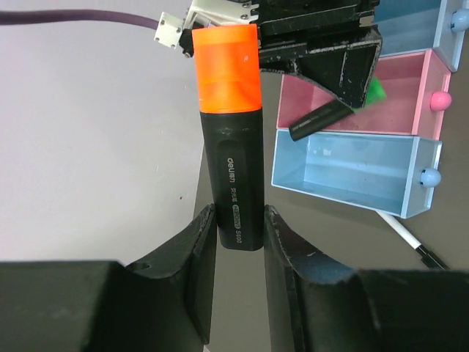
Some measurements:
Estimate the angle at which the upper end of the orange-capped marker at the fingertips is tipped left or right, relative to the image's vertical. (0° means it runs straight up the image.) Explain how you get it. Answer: Ends: upper 223,26; lower 242,251
Result: 5° left.
